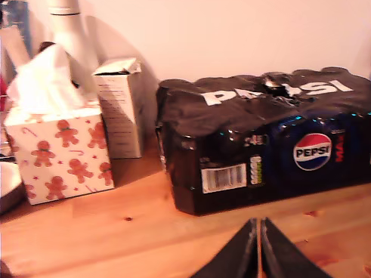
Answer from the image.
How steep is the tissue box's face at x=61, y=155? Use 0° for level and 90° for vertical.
90°
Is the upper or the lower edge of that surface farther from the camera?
lower
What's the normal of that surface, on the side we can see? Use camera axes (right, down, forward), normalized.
x=0.24, y=0.41, z=-0.88
